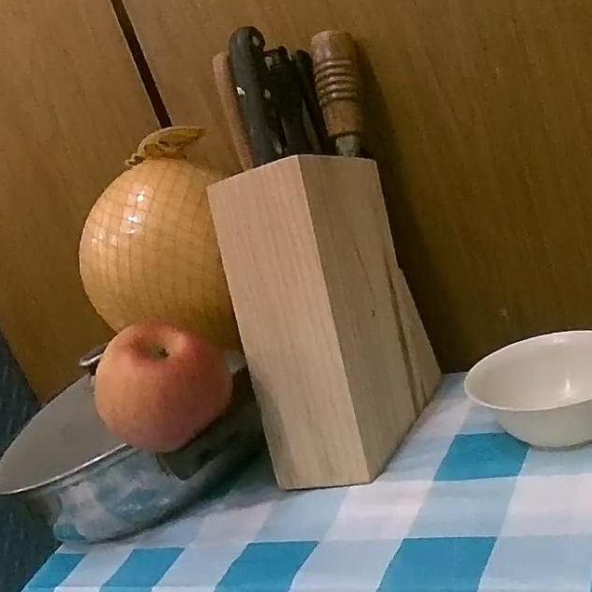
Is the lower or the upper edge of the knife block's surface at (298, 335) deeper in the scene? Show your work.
Normal (right, down, forward): x=-0.49, y=0.14, z=-0.86
Result: lower
